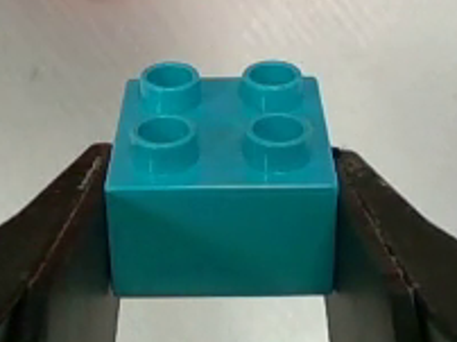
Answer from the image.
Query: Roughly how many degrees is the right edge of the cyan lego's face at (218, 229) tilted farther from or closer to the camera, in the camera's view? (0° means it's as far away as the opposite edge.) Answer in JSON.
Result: {"direction": "closer", "degrees": 1}
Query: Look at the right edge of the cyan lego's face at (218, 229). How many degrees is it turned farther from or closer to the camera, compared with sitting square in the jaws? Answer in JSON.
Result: {"direction": "farther", "degrees": 1}
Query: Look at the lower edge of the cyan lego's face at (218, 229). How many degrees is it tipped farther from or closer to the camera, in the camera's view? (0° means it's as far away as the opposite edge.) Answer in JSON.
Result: {"direction": "farther", "degrees": 37}
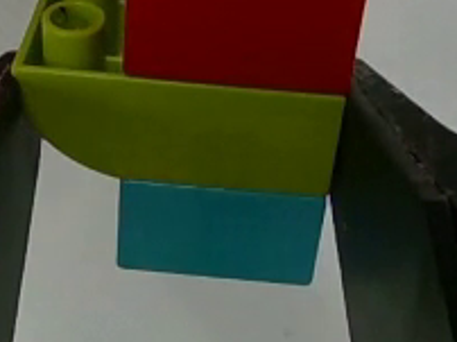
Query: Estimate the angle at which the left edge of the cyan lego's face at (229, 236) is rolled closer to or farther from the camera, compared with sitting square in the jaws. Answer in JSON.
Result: {"direction": "farther", "degrees": 2}
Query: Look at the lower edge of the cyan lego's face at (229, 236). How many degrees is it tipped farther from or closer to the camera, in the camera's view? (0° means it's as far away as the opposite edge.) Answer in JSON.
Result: {"direction": "farther", "degrees": 50}
